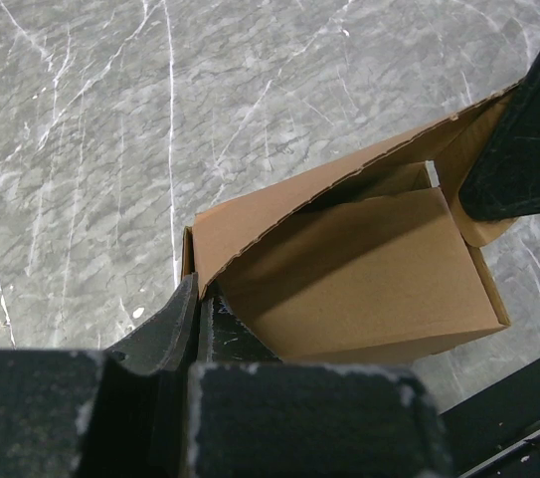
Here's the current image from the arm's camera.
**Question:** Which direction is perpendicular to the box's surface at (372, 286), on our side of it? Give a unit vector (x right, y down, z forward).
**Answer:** (0.02, -0.32, -0.95)

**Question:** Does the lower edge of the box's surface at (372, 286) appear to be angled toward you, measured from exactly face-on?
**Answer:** Yes.

